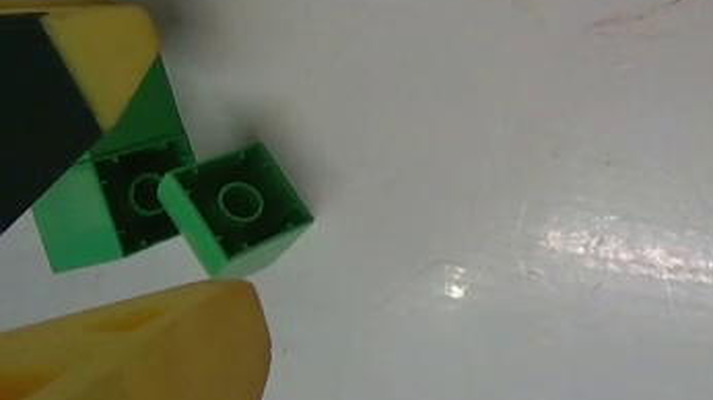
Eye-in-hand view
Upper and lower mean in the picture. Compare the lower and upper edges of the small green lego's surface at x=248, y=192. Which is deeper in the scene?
the upper edge
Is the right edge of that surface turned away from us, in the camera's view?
yes
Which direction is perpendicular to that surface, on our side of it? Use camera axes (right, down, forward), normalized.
[0.40, -0.38, -0.83]
